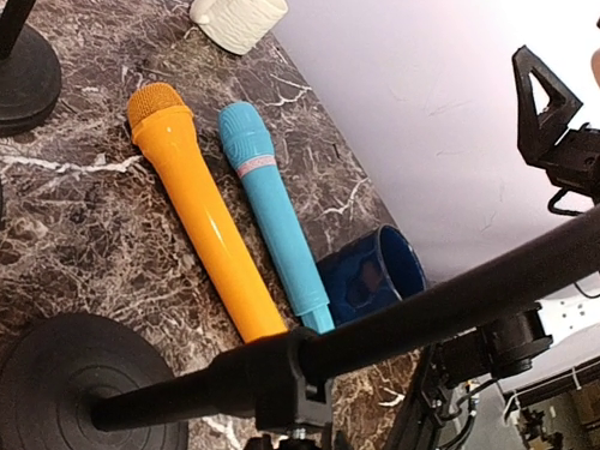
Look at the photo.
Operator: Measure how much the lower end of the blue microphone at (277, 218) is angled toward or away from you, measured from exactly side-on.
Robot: toward by 13 degrees
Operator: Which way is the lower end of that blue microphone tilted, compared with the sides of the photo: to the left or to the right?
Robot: right
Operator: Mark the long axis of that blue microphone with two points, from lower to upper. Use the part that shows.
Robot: (321, 333) and (234, 103)
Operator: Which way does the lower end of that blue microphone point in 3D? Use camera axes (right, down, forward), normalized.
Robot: x=0.36, y=0.92, z=-0.17
